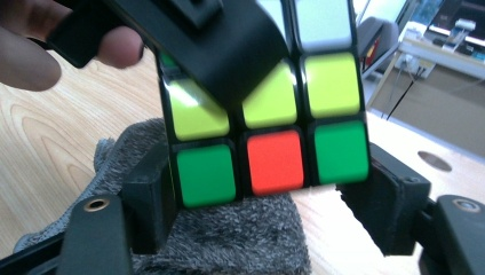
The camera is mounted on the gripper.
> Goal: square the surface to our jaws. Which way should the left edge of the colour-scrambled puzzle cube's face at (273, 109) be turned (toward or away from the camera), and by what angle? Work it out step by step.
Normal (right, down, forward): [0.19, 0.17, -0.97]
Line between the fingertips: [1.00, 0.01, 0.01]
Result: turn it 10 degrees away from the camera
